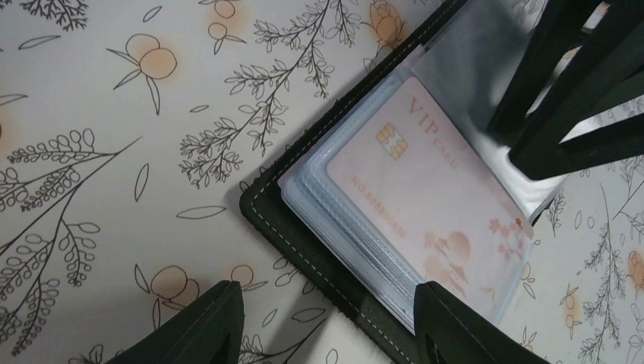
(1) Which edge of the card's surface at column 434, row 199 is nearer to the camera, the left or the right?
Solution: The left edge
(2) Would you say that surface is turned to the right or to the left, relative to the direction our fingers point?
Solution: Right
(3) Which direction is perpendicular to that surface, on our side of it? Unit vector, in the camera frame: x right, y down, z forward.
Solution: (0.41, -0.14, -0.90)
